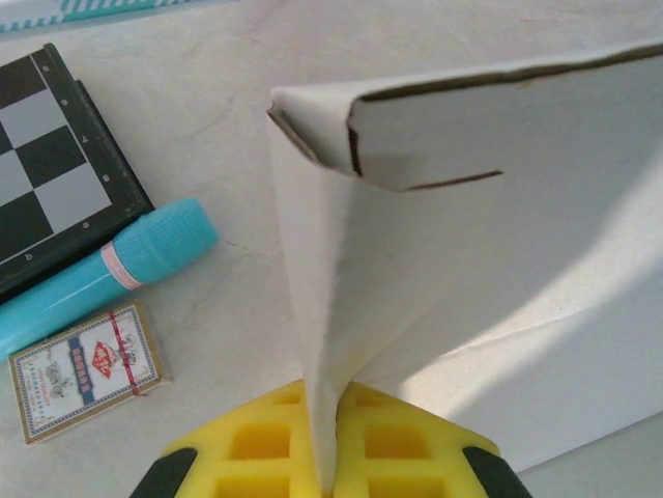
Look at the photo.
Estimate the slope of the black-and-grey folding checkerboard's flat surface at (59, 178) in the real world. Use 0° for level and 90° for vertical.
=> 0 degrees.
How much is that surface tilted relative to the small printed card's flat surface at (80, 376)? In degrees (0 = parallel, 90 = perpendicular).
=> 0 degrees.
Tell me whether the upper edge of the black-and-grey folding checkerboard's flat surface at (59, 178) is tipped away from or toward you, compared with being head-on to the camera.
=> Away.
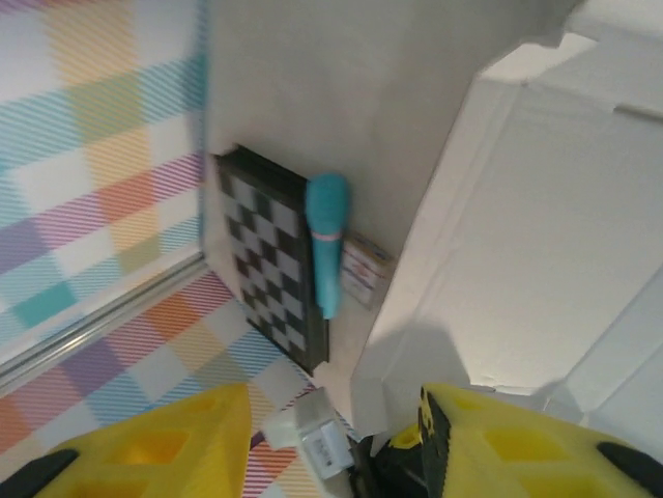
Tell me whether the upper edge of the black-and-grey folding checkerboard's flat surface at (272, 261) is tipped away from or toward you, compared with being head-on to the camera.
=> Toward.
